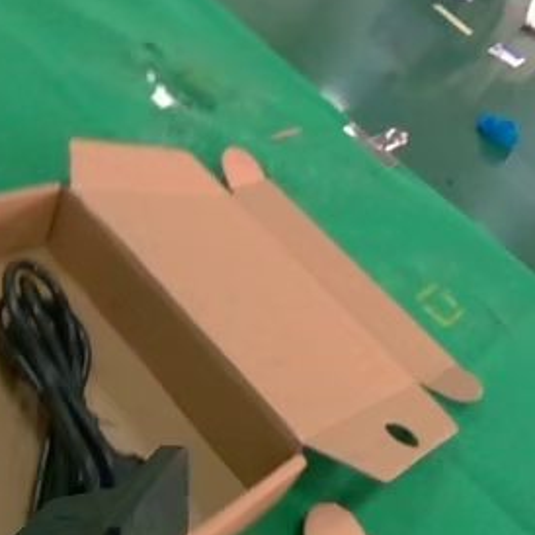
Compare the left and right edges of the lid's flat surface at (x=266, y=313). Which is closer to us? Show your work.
Normal (right, down, forward): x=0.53, y=-0.74, z=-0.41
Result: left
